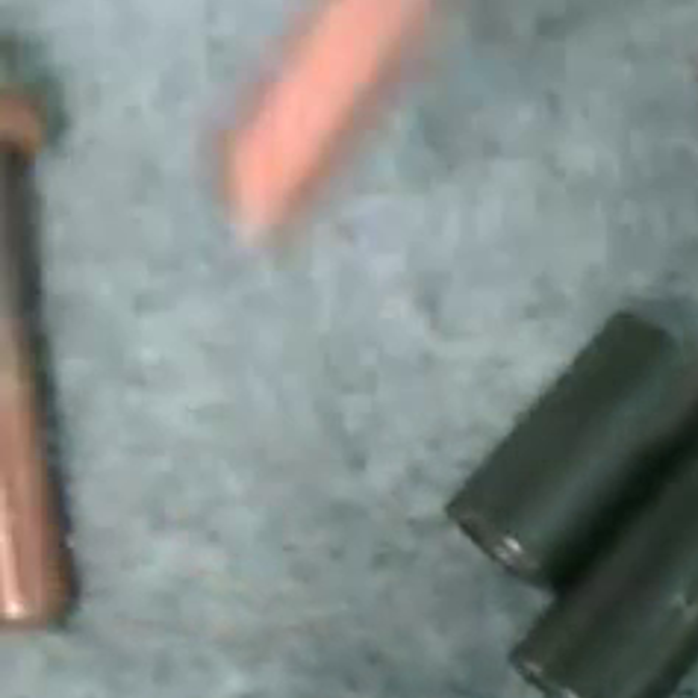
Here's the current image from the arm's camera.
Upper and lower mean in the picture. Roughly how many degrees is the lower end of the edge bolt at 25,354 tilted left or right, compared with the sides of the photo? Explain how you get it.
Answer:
Ends: lower 37,628; upper 18,62
Result: right by 2 deg
